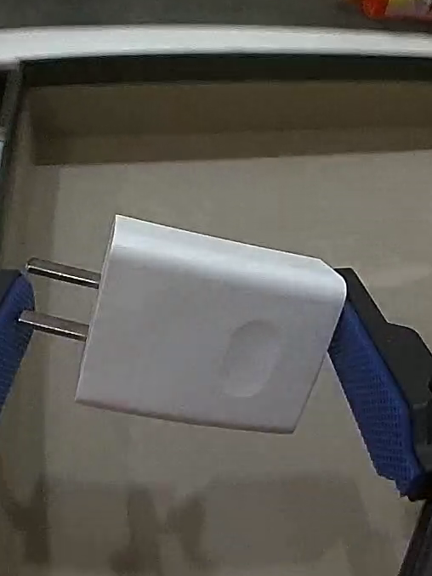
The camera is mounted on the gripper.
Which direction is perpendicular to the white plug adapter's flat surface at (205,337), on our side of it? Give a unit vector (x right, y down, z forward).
x=0.05, y=0.31, z=-0.95
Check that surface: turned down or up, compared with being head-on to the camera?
down
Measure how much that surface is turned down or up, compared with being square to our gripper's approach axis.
up by 13°
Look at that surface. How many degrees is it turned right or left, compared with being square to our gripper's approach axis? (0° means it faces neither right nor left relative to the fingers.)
left by 3°
